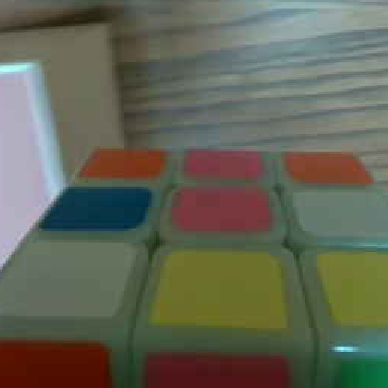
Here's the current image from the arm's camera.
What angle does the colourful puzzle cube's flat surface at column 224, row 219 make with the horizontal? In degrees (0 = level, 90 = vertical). 87 deg
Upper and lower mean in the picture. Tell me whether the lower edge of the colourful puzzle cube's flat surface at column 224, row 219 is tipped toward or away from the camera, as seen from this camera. Toward
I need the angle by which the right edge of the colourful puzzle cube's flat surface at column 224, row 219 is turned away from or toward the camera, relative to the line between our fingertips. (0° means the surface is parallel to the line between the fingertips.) 1 deg away
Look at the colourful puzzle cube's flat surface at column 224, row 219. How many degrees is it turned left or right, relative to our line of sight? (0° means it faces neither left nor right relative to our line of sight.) 4 deg right
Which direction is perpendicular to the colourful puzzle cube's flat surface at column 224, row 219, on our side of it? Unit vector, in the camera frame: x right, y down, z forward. x=0.01, y=-0.89, z=-0.46
